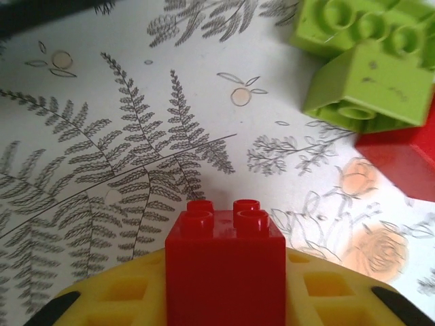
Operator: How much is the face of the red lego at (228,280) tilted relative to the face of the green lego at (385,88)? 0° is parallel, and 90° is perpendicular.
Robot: 7 deg.
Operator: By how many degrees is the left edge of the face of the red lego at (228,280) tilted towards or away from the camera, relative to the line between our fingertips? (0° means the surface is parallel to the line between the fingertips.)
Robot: 1 deg towards the camera.
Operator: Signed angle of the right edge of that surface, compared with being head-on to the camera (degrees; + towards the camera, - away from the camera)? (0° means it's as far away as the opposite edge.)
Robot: -2
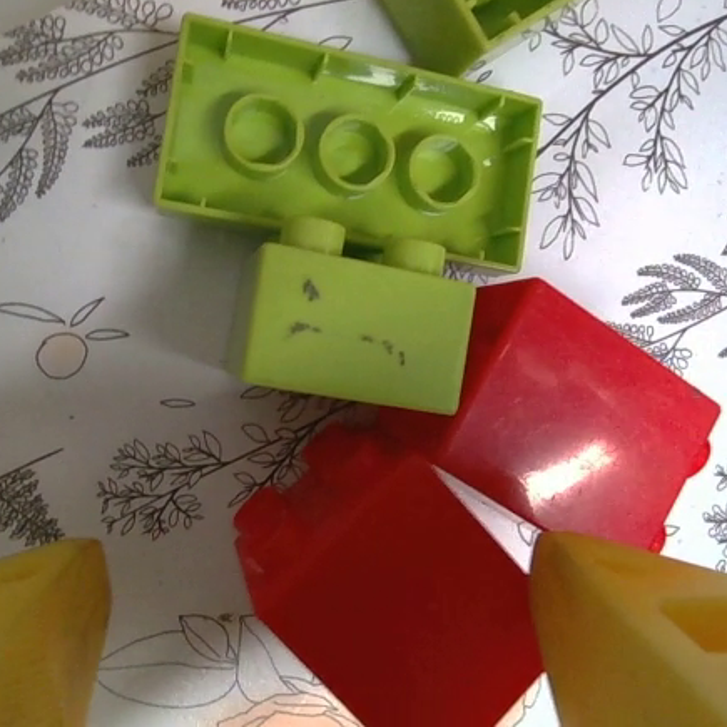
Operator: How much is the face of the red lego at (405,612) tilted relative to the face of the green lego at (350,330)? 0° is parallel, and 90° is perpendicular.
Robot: 2 deg.
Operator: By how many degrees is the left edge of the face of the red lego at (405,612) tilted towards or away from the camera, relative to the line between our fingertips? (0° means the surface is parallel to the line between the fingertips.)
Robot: 10 deg towards the camera.
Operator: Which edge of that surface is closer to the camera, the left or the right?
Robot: The left edge.
